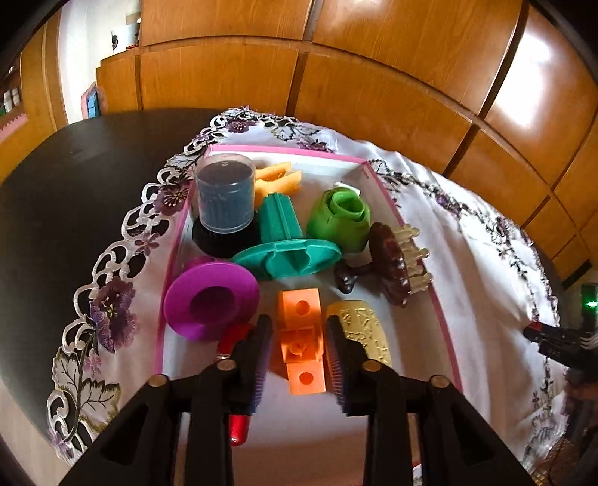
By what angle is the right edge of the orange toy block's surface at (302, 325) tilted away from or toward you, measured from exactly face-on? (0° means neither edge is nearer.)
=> 7 degrees away from me.
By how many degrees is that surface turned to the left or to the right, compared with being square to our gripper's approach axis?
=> 5 degrees to the right.
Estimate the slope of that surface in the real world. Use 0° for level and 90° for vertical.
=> 21 degrees.
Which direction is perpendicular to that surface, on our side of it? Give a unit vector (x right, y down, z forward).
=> (0.10, -0.31, -0.94)
